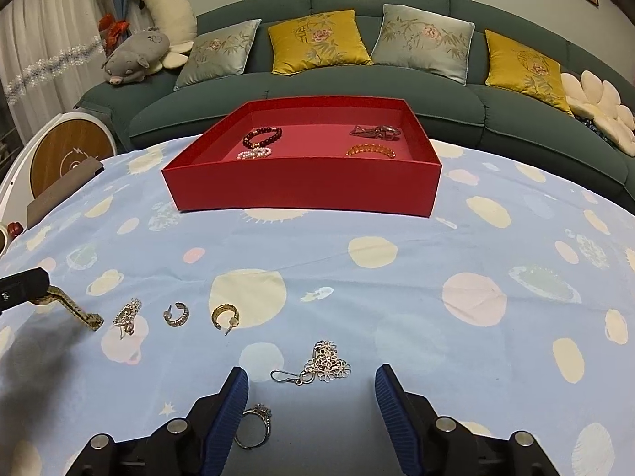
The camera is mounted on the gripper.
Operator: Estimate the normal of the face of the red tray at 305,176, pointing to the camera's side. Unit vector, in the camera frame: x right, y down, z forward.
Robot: x=-0.15, y=0.67, z=-0.73
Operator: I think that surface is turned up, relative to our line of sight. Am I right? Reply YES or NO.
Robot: NO
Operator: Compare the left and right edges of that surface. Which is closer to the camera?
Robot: right
